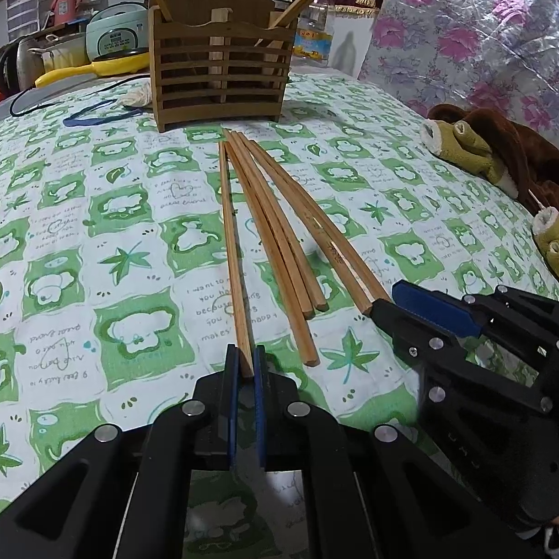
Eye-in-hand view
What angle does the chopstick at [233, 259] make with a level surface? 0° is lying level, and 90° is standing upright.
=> 0°
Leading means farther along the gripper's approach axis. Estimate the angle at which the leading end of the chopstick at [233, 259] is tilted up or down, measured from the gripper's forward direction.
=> Up by 41°
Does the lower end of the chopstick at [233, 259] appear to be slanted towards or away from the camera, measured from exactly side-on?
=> Towards the camera
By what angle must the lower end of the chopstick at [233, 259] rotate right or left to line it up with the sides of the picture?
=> Turn it left by 7°
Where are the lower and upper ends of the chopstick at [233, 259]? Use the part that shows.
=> [247, 377] and [220, 142]
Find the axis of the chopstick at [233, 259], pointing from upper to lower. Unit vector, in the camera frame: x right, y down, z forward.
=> [0.18, 0.82, -0.54]
